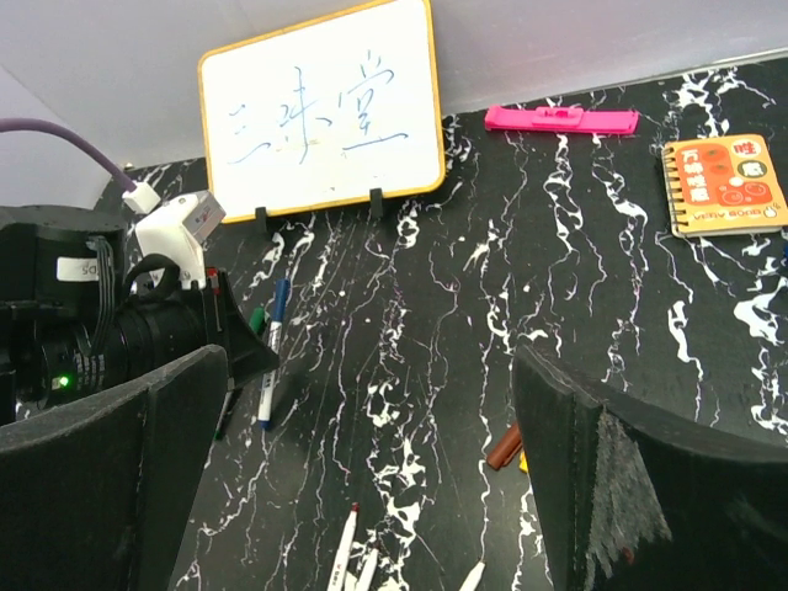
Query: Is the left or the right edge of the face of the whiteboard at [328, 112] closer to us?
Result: The right edge
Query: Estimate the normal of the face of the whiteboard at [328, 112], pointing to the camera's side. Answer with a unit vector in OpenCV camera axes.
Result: x=-0.33, y=0.03, z=-0.94
